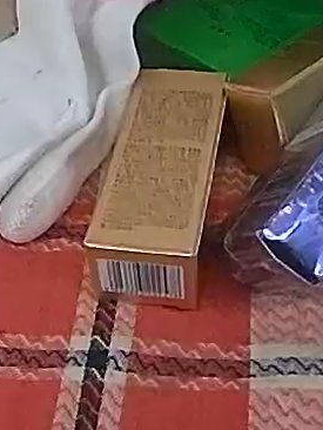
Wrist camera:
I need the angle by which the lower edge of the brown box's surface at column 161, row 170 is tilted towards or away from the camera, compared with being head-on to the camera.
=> Towards the camera by 46°
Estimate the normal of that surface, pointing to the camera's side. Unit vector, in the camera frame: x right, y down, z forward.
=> x=-0.04, y=-0.69, z=-0.73
